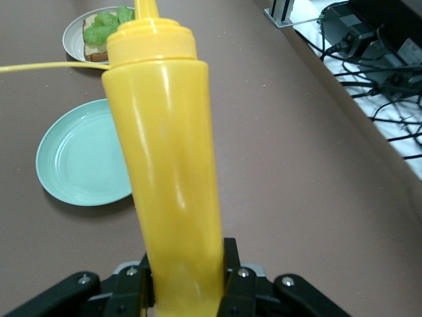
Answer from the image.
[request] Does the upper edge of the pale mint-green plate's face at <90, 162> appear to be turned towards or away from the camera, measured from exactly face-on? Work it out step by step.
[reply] Normal (right, down, forward): [0.01, -0.51, -0.86]
Result: away from the camera
